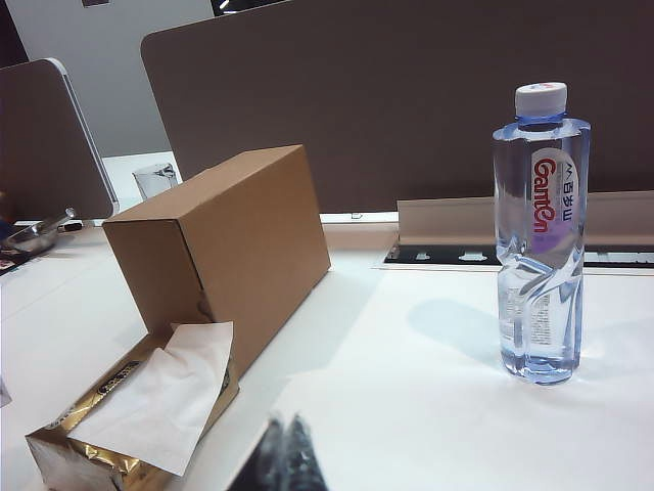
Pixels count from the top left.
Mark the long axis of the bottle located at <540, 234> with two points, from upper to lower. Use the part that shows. <537, 83> and <544, 384>
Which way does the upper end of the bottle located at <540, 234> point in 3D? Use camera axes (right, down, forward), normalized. x=-0.22, y=-0.88, z=-0.42
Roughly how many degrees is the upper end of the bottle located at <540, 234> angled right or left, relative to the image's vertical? 1 degree left
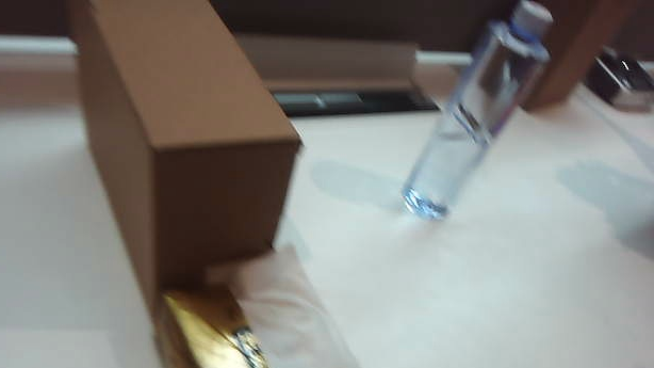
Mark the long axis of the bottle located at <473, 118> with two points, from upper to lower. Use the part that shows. <538, 3> and <418, 215>
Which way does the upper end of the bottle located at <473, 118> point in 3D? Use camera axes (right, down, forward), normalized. x=0.28, y=-0.77, z=-0.58
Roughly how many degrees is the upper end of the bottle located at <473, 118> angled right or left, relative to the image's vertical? 29 degrees right
